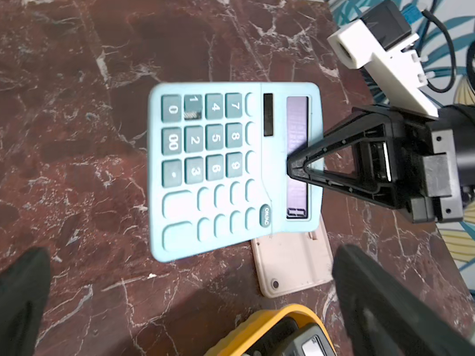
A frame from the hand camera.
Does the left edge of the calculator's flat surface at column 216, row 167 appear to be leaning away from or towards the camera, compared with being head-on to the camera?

towards the camera

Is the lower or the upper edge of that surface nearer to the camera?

the upper edge

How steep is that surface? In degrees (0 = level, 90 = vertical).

26 degrees

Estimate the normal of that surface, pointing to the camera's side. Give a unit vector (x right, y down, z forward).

x=0.53, y=0.23, z=-0.82

